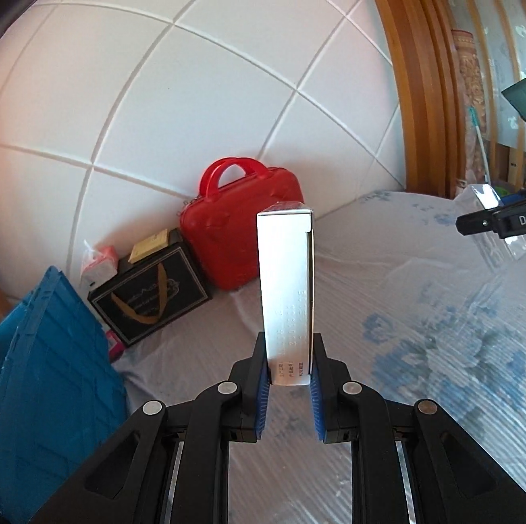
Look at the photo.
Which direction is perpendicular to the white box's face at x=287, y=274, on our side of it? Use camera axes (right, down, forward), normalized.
x=-0.13, y=0.14, z=-0.98

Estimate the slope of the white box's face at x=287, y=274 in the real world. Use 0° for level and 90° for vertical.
62 degrees

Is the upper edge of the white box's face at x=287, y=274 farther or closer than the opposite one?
closer

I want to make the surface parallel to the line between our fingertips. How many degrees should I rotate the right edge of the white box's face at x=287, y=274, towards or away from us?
turn it away from us by 2 degrees

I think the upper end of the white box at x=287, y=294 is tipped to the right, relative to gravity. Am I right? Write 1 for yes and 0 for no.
1

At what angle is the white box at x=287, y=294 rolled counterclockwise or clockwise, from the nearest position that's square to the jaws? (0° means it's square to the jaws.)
counterclockwise by 2 degrees

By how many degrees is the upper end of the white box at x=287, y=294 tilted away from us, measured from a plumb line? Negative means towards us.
25

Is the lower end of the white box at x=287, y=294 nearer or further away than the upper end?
further away

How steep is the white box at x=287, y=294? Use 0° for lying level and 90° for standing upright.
61 degrees

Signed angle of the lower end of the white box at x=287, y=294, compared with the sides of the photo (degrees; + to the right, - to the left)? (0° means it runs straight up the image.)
2

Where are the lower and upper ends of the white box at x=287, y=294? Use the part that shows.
x=290, y=385 and x=284, y=202

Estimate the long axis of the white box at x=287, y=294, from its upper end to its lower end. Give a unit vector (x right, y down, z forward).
x=0.05, y=0.99, z=0.15

